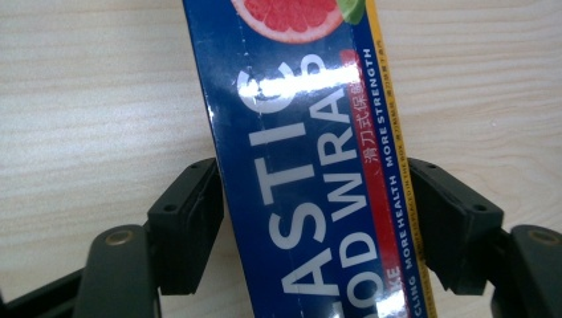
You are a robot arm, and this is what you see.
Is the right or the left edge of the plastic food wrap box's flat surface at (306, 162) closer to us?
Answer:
left
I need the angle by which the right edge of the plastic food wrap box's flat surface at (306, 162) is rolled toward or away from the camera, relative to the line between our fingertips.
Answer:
away by 11°
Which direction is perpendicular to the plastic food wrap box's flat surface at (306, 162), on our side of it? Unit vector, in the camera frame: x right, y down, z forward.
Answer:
x=0.20, y=0.00, z=-0.98
